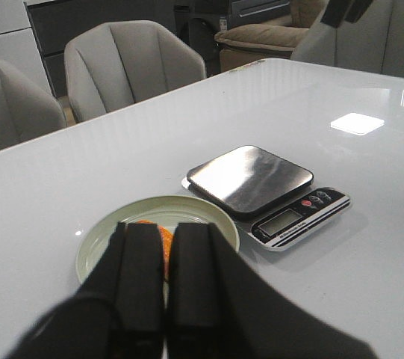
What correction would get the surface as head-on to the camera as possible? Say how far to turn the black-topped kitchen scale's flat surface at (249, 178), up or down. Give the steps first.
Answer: Normal (right, down, forward): [-0.09, -0.84, -0.54]
Result: turn it down by 57°
